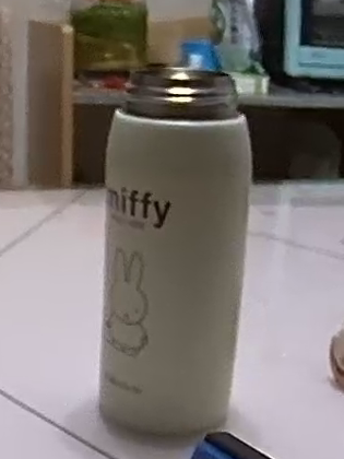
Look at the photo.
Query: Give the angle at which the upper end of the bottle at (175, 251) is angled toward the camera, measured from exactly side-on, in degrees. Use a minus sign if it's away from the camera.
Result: 17
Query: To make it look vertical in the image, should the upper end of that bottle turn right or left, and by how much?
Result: Turn it 3 degrees left.
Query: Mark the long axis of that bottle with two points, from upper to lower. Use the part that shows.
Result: (179, 67) and (162, 434)
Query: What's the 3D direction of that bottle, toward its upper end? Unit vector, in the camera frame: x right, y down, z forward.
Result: (0.04, -0.96, -0.26)
